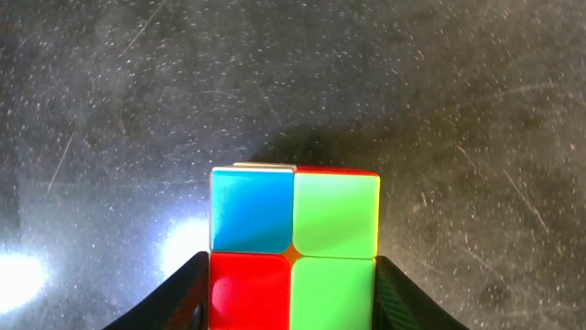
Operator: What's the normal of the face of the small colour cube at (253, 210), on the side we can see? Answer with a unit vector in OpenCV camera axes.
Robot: x=-0.02, y=0.00, z=-1.00
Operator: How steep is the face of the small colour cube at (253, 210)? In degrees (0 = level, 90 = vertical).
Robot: 3°.
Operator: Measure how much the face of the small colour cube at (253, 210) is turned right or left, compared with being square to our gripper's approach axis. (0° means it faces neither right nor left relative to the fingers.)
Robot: 4° right.
